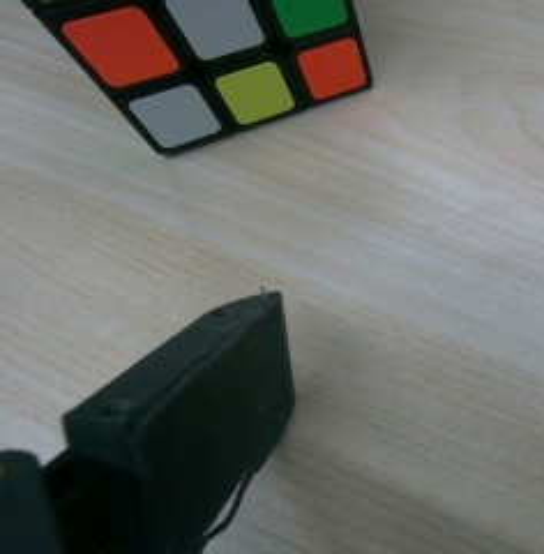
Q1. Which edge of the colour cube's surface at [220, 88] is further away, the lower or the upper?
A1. lower

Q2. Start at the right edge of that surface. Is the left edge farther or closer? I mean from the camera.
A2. closer

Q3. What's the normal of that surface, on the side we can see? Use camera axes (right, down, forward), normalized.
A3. x=0.23, y=0.79, z=-0.56

